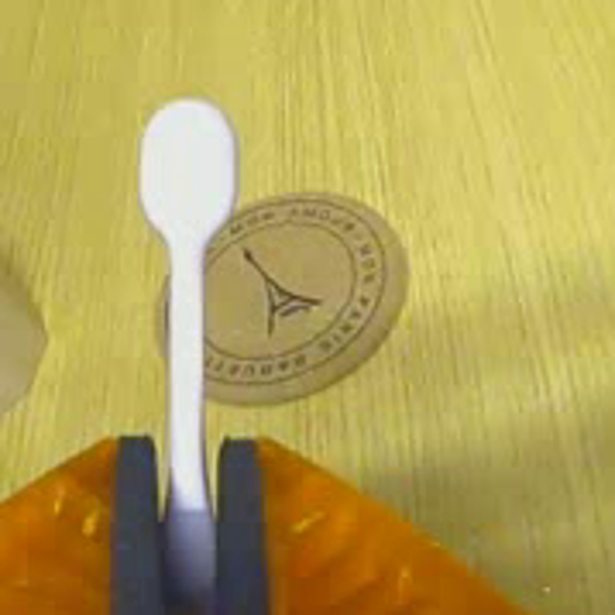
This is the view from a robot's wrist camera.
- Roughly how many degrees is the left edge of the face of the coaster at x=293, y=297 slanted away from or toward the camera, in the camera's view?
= away by 25 deg
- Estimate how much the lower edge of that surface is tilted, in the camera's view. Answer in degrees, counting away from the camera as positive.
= -32
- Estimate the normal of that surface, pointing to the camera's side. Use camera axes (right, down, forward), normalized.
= [-0.36, -0.48, -0.80]
